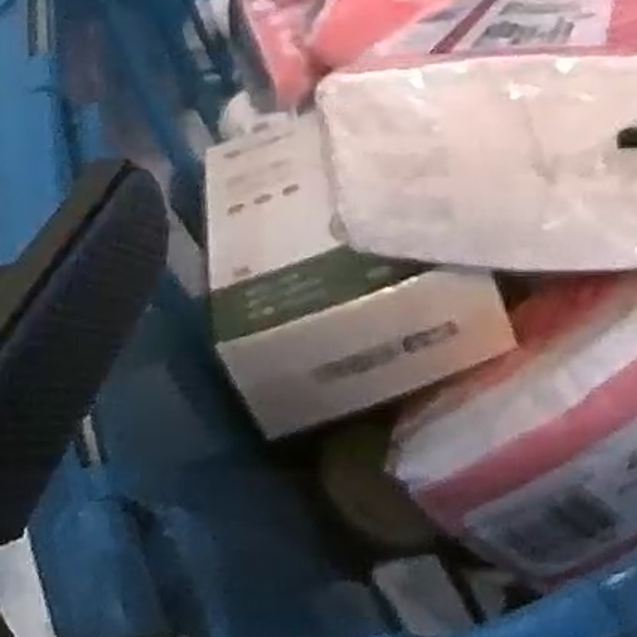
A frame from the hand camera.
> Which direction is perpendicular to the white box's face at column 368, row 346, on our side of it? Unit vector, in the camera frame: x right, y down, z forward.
(0.08, 0.65, -0.76)
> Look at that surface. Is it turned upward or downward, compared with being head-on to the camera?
Down
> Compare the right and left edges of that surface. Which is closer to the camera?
Left
